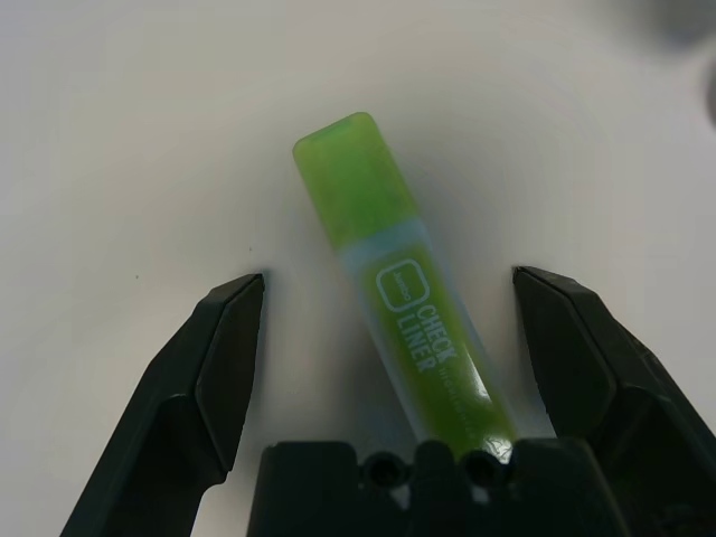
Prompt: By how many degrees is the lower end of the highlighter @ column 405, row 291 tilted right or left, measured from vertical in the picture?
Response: right by 25°

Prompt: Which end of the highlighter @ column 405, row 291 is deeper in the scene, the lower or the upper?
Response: upper

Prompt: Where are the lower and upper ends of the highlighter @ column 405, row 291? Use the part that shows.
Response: column 487, row 469 and column 328, row 125

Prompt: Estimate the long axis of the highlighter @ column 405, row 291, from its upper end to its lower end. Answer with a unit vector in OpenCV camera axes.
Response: (0.39, 0.89, -0.22)

